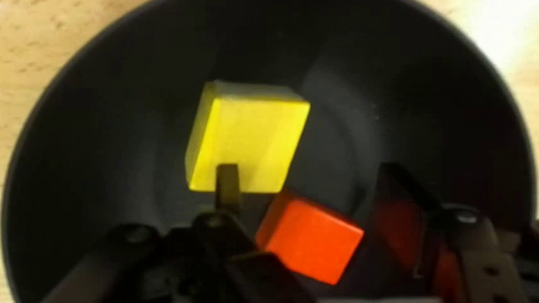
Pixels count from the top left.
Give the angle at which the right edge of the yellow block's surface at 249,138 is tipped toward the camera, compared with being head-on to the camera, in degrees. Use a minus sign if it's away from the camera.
-5
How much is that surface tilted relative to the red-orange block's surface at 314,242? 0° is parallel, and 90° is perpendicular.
5 degrees
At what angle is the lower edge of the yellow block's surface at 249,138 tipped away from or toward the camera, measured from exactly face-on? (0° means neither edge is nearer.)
away from the camera by 19 degrees
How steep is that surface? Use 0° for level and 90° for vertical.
2 degrees
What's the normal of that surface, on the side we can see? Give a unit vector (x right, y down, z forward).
[0.12, 0.35, -0.93]
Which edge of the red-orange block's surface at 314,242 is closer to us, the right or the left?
the left edge
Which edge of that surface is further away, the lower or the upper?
the lower edge
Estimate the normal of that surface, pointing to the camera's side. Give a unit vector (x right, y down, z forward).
[0.08, 0.27, -0.96]
